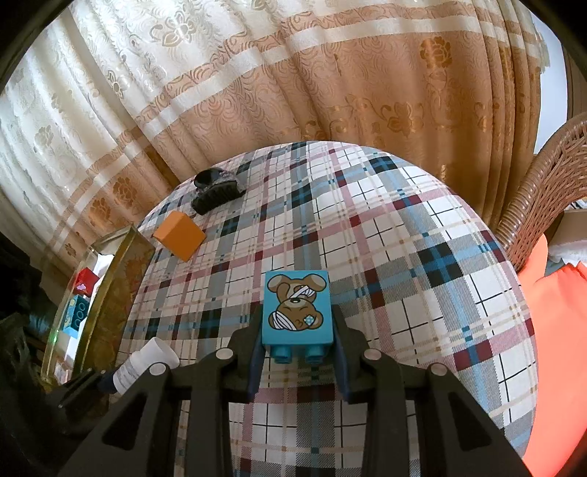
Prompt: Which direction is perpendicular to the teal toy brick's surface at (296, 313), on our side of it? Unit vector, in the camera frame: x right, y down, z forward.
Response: x=0.08, y=-0.66, z=-0.74

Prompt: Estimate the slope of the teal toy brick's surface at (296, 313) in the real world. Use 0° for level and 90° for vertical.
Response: 30 degrees.

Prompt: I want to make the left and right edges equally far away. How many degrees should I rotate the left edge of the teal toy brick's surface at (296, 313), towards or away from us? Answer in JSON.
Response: {"turn": "away", "degrees": 6}

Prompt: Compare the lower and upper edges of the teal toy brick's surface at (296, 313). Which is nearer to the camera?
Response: Lower.

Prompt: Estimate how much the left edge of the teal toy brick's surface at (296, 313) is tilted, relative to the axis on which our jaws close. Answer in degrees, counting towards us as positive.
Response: 5

